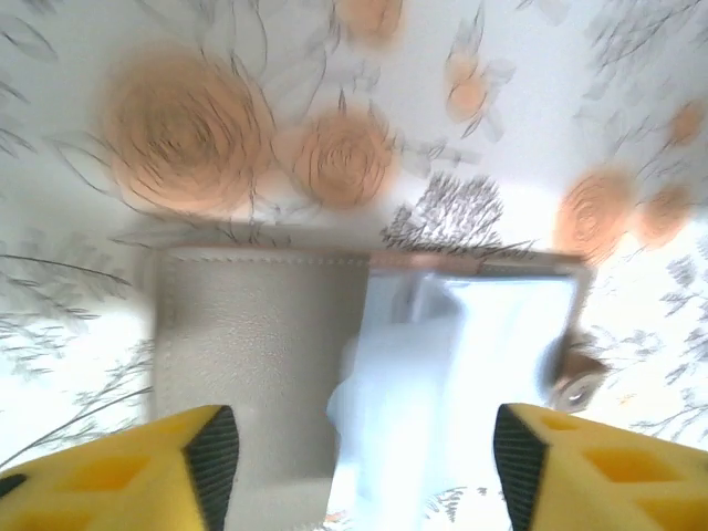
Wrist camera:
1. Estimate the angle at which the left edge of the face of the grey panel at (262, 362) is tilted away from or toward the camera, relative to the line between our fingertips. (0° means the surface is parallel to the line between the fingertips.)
toward the camera by 21°
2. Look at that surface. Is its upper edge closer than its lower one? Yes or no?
yes
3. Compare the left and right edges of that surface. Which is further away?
the right edge
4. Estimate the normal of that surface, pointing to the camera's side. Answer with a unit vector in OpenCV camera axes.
x=0.35, y=0.33, z=-0.88
